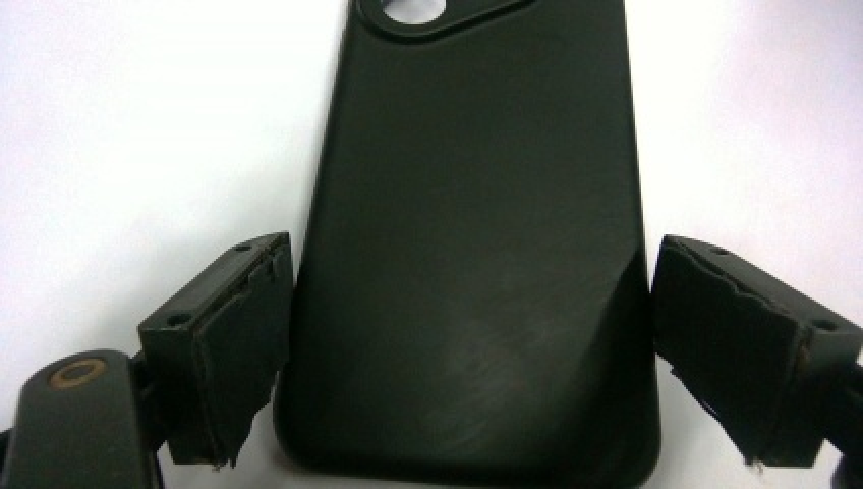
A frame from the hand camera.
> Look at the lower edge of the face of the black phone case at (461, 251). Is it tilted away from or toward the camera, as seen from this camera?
Toward
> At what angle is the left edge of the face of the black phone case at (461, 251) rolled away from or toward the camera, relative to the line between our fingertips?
Toward by 1 degree
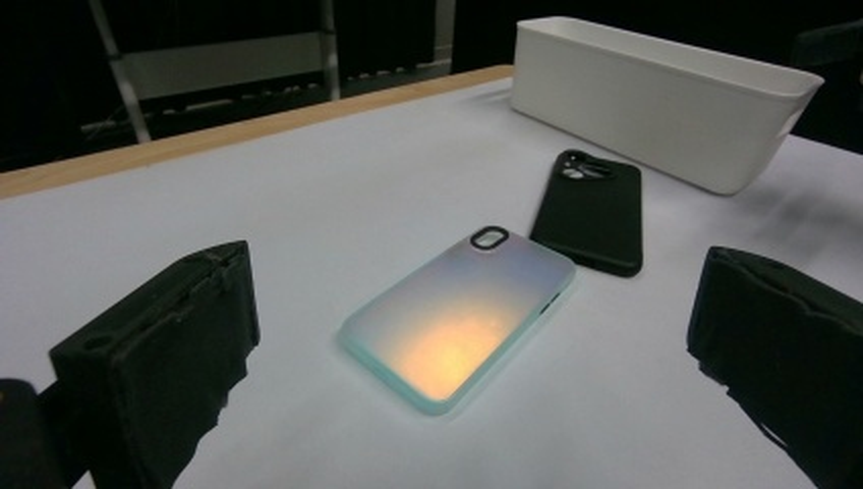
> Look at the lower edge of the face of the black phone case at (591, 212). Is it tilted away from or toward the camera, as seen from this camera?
Toward
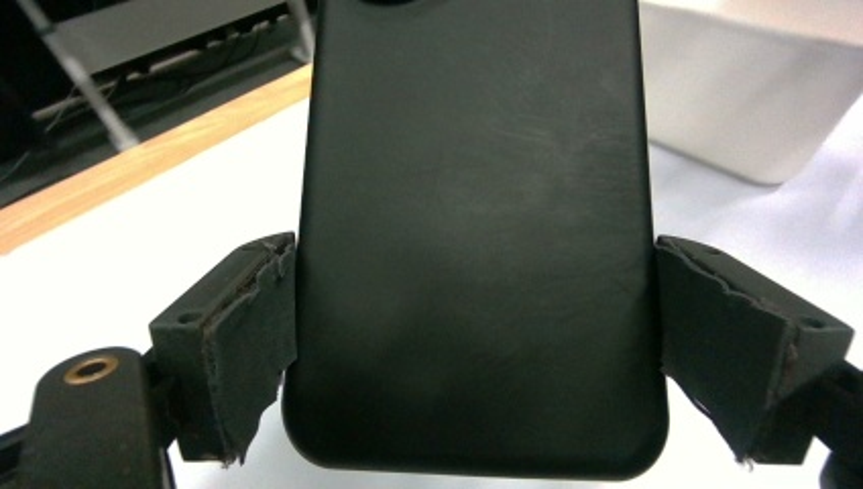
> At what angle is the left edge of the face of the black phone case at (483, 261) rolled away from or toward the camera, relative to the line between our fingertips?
Away by 3 degrees
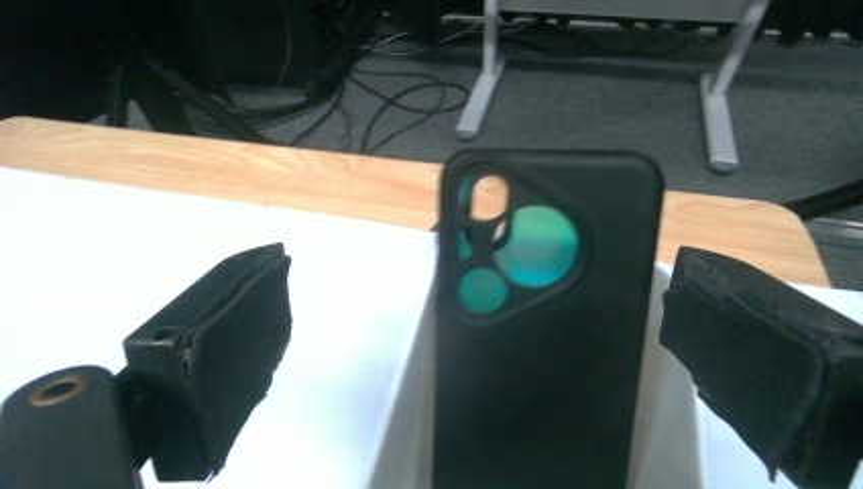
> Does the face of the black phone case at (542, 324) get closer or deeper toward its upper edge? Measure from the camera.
Closer
